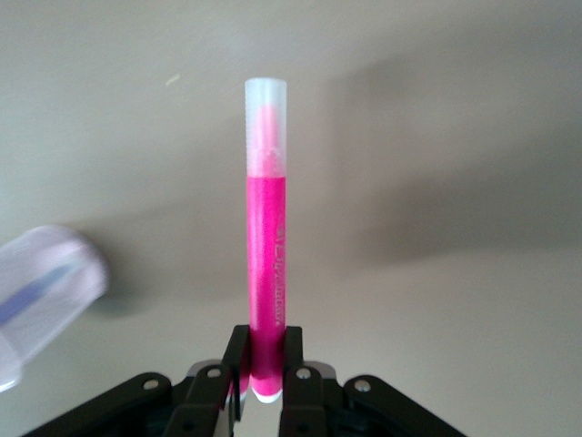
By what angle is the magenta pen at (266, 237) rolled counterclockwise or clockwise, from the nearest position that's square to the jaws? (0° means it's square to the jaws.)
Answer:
0°
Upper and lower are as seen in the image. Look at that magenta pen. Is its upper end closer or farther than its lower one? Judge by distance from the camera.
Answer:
Closer
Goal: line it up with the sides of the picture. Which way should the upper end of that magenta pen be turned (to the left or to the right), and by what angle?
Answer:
Turn it 1° right
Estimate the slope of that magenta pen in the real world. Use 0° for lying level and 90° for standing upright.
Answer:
19°
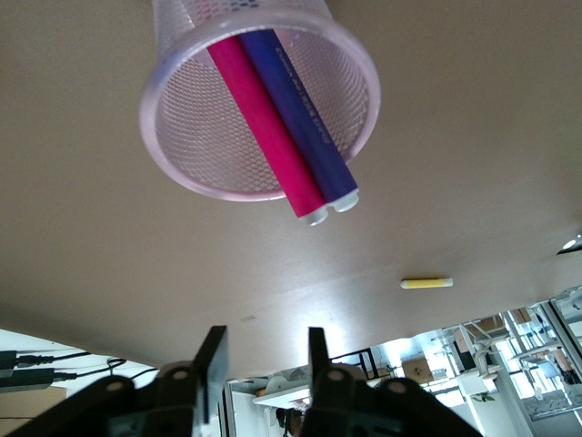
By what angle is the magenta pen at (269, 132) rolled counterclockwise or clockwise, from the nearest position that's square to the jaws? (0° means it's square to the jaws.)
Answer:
28° CCW
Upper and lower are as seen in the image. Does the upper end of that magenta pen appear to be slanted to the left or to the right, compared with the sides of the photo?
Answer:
Left
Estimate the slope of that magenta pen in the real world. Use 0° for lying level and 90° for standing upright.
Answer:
47°
